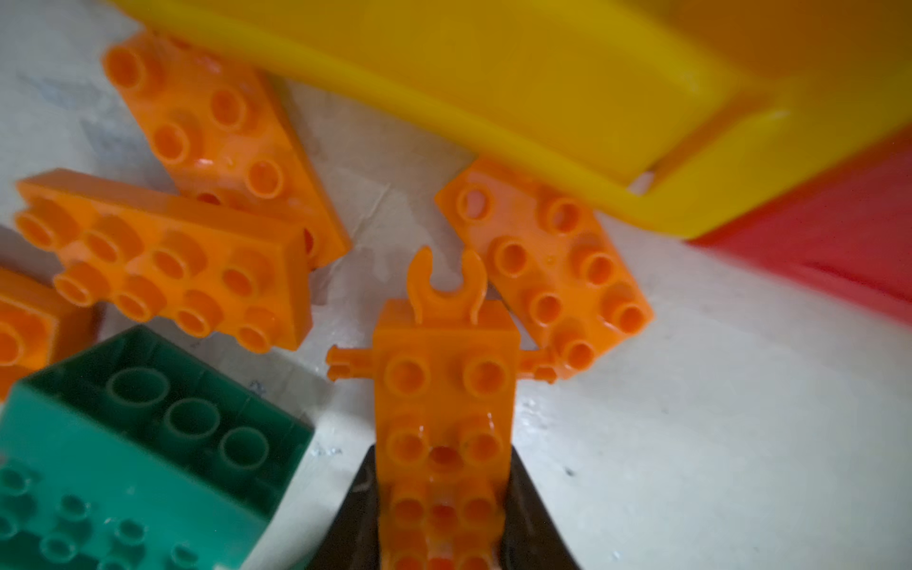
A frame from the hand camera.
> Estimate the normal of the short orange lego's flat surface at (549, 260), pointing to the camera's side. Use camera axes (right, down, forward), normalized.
x=0.08, y=0.21, z=-0.97
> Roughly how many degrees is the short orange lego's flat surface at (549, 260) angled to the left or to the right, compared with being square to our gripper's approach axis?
1 deg right.
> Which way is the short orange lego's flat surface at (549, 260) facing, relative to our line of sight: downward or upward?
Down.
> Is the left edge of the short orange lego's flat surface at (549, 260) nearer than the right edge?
Yes.
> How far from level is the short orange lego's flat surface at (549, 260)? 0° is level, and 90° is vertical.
3 deg.
